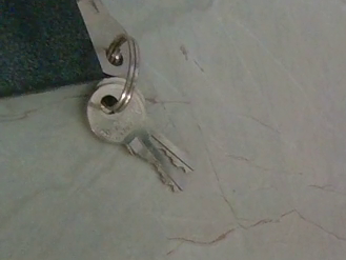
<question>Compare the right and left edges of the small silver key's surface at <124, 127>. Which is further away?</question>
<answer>The right edge.</answer>
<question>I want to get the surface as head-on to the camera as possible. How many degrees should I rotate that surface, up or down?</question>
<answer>0 deg.</answer>
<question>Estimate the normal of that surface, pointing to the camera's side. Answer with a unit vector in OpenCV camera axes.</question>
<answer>[0.63, 0.01, -0.78]</answer>
